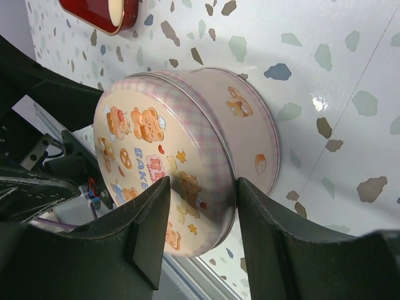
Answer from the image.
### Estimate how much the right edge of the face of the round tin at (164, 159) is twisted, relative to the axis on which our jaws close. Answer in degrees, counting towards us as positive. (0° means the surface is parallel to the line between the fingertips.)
40

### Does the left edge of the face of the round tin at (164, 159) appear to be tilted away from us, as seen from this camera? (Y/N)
Y

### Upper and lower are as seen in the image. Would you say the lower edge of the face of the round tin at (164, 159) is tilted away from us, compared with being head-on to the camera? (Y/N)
Y

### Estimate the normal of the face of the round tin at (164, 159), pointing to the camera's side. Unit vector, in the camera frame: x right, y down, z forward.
(-0.65, 0.30, -0.70)

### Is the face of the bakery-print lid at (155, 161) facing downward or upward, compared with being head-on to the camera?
Down.

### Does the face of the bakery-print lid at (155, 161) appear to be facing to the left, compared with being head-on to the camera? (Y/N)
Y

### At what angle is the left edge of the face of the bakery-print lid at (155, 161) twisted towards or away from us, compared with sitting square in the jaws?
40° away.

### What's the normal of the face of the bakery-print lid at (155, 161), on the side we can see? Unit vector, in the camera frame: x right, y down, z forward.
(-0.65, 0.30, -0.69)

